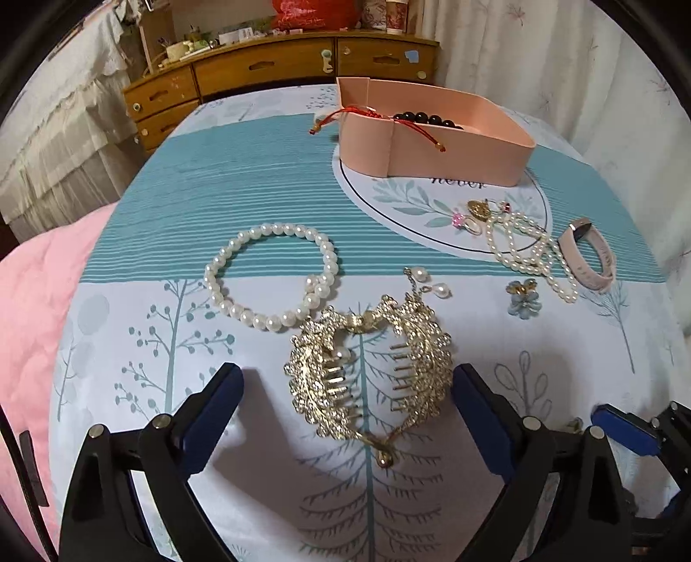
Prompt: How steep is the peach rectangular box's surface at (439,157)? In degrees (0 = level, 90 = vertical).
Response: 90 degrees

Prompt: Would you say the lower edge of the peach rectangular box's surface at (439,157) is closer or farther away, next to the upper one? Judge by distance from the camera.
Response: farther away

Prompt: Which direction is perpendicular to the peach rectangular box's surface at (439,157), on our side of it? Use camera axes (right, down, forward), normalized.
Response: (0.05, 0.85, -0.53)

